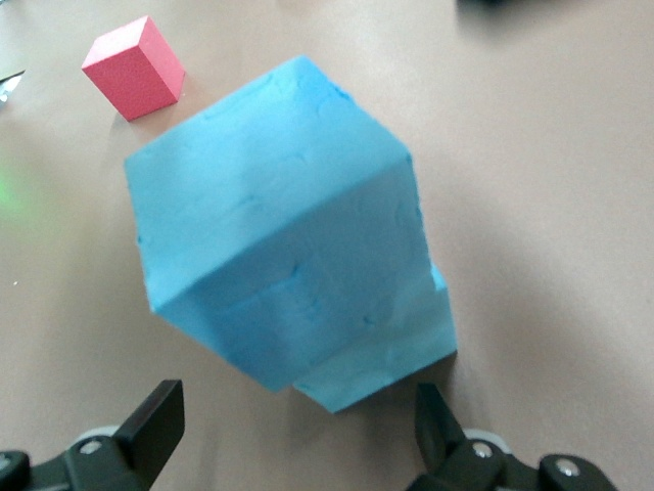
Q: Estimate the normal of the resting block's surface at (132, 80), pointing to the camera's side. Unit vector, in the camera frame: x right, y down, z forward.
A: [0.12, 0.78, -0.61]
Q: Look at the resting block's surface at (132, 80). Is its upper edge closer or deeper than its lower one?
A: closer
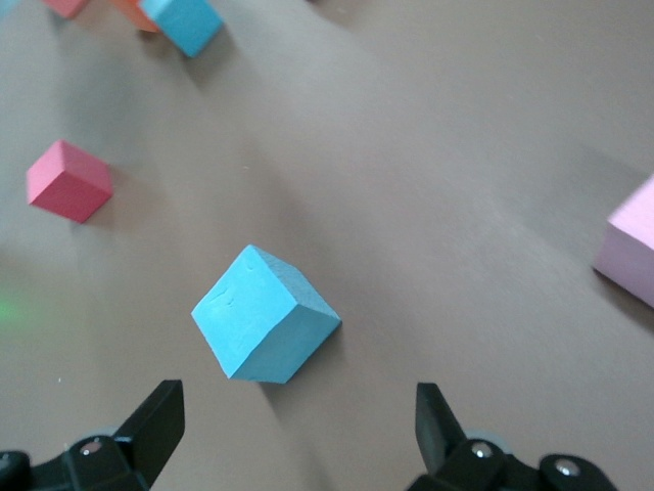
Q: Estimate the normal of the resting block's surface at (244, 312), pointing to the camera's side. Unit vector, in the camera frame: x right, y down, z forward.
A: [-0.47, -0.33, -0.82]
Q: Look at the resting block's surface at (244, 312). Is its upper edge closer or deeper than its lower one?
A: deeper
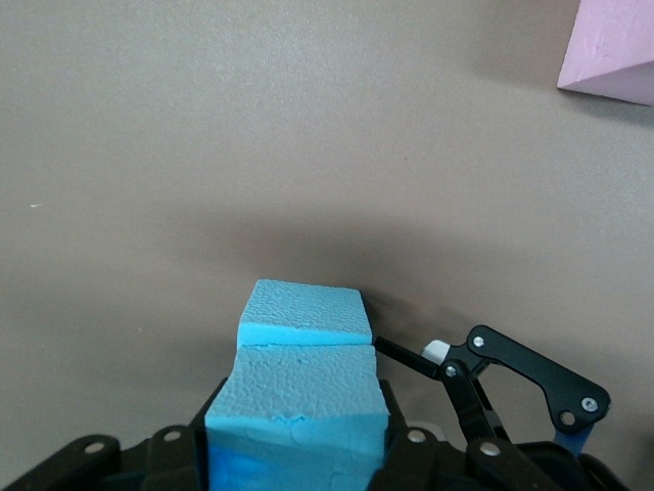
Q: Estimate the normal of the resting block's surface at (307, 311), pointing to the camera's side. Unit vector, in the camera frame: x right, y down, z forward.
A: [0.12, -0.97, -0.22]
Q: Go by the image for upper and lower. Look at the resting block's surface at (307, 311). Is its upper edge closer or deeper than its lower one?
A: deeper
